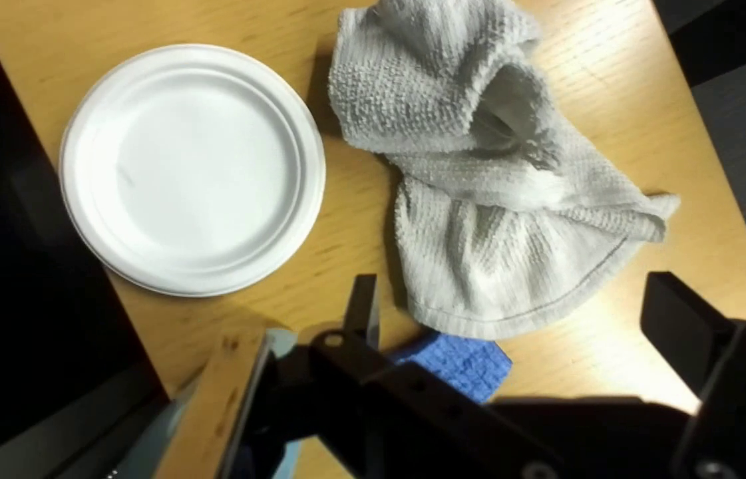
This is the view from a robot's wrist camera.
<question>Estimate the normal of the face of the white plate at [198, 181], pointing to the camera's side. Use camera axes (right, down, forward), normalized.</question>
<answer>(0.03, 0.02, -1.00)</answer>
